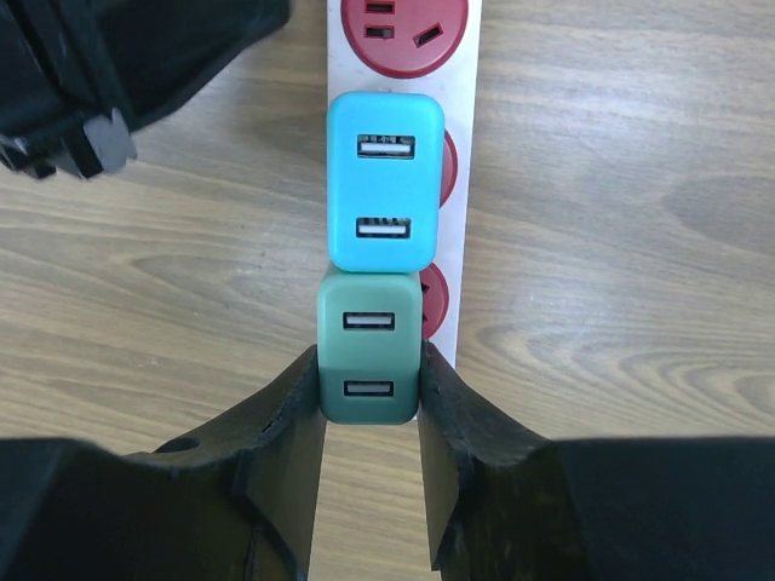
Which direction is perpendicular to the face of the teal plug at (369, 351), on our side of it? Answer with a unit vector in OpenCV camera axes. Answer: x=0.01, y=0.19, z=-0.98
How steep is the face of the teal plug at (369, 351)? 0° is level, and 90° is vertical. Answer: 11°
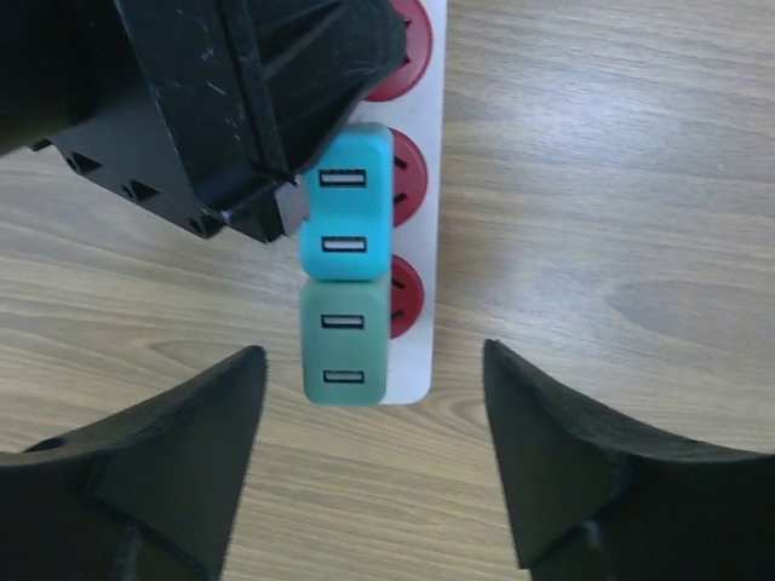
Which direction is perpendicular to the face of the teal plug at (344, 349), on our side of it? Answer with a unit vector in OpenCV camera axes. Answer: x=-0.01, y=0.34, z=-0.94
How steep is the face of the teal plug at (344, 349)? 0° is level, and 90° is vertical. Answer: 5°
